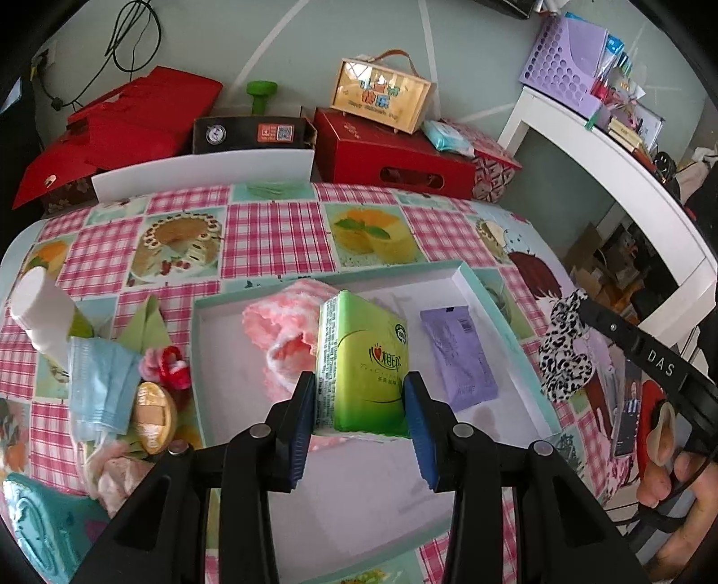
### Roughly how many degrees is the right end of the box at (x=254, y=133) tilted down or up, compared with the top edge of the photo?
Up by 1°.

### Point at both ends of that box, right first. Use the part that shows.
(x=316, y=134) and (x=192, y=137)

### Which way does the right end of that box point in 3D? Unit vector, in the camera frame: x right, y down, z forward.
[0.89, -0.11, 0.44]

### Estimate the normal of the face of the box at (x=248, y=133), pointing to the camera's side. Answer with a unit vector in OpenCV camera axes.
[0.43, 0.52, -0.74]

